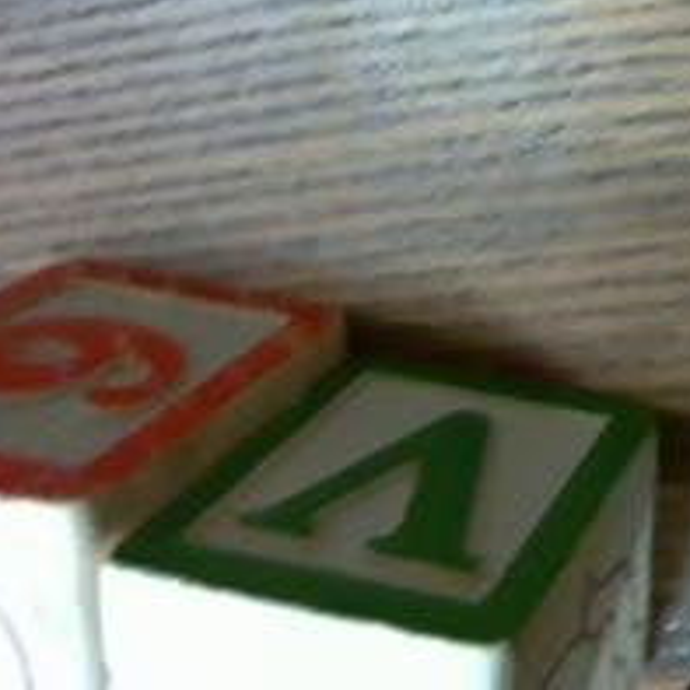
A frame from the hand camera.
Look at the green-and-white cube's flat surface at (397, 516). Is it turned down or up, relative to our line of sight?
Up
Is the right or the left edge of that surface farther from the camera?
The left edge
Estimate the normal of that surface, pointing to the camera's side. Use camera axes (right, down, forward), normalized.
(-0.10, -0.84, -0.53)
